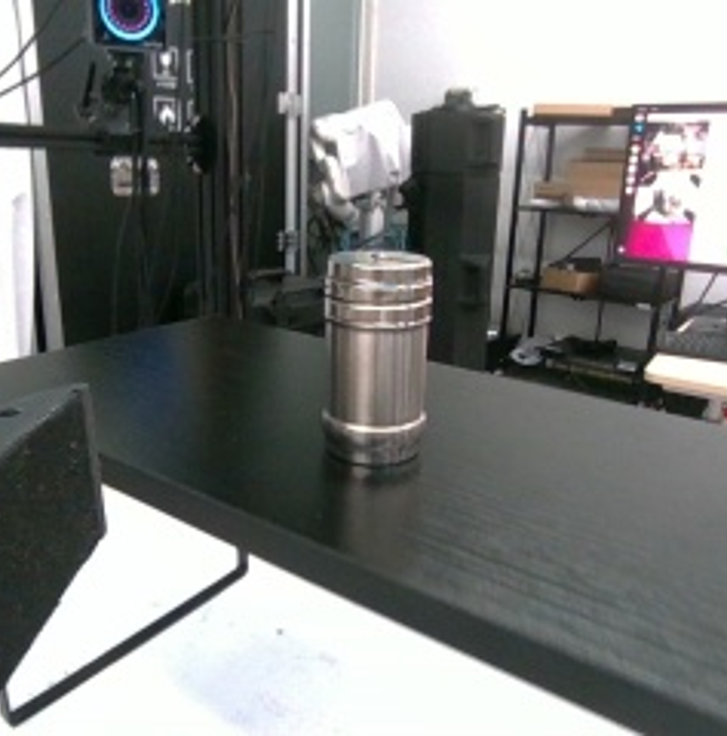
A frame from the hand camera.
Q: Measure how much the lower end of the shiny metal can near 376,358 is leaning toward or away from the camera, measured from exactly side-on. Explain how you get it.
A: Ends: lower 373,465; upper 379,251
Axis, upper to lower (right, down, forward): [-0.02, 0.96, 0.27]
Result: 15° away from the camera
